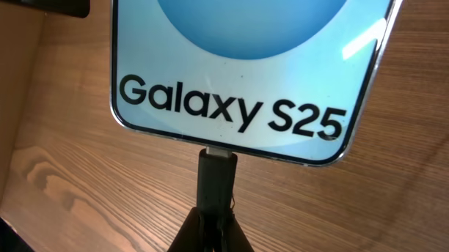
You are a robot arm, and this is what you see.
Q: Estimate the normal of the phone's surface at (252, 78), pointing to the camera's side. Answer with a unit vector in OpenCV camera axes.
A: x=-0.17, y=0.23, z=-0.96
